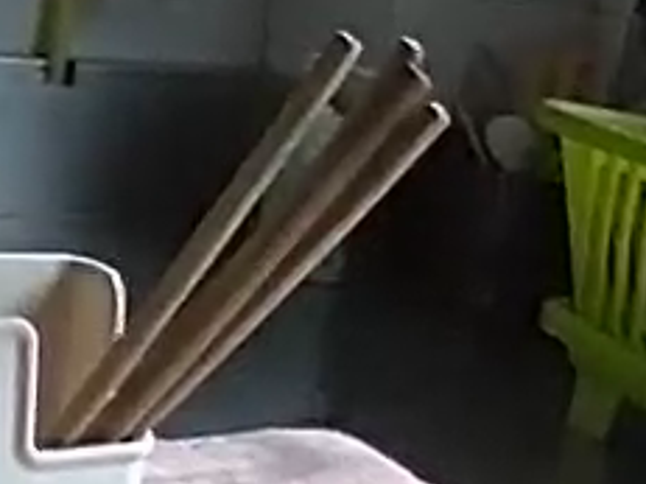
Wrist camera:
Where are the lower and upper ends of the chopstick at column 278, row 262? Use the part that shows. column 109, row 445 and column 440, row 75
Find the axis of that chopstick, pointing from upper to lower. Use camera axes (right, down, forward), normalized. (-0.68, 0.72, 0.15)
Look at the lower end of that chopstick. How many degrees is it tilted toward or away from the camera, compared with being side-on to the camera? 10° away
